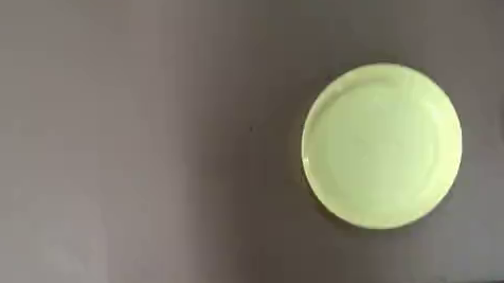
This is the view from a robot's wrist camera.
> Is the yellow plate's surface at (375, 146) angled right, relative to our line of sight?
yes
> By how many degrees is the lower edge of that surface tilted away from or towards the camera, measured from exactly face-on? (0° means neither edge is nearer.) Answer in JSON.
{"direction": "towards", "degrees": 3}
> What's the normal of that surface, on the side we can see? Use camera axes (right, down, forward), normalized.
x=0.20, y=-0.07, z=-0.98
